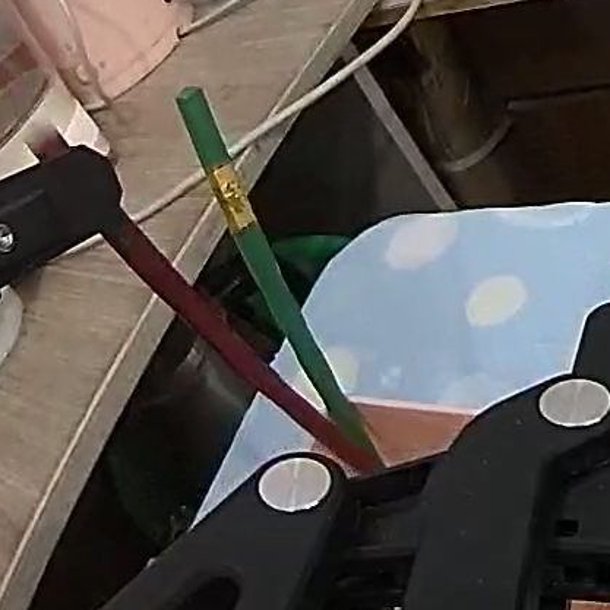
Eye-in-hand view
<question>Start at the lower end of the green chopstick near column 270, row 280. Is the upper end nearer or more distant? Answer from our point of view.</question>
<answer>nearer</answer>
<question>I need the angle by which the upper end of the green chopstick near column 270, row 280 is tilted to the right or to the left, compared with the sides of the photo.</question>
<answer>left by 27°</answer>
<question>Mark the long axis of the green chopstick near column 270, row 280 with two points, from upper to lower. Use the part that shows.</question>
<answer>column 184, row 88 and column 373, row 464</answer>
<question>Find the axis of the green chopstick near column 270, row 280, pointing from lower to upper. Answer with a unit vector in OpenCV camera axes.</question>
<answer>(-0.42, -0.84, -0.35)</answer>
